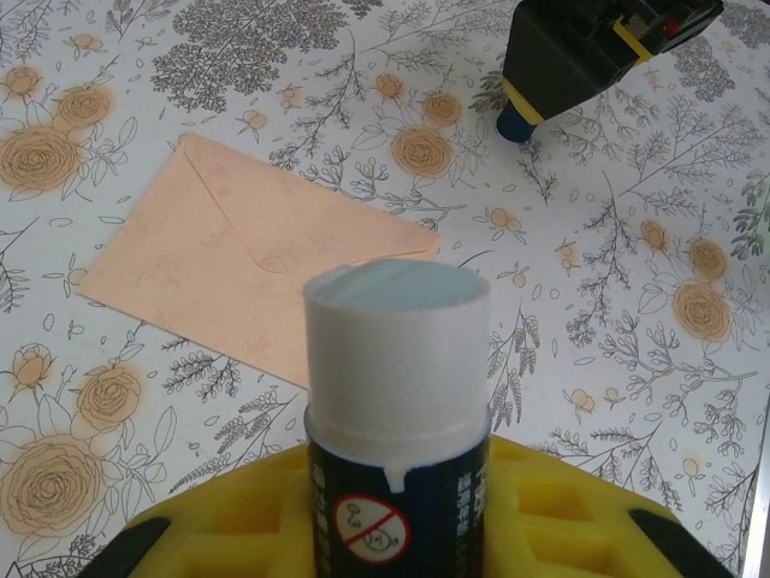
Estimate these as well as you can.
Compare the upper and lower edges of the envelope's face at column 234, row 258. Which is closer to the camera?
the lower edge
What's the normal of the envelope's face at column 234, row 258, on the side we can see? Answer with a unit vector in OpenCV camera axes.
[0.16, -0.37, -0.92]
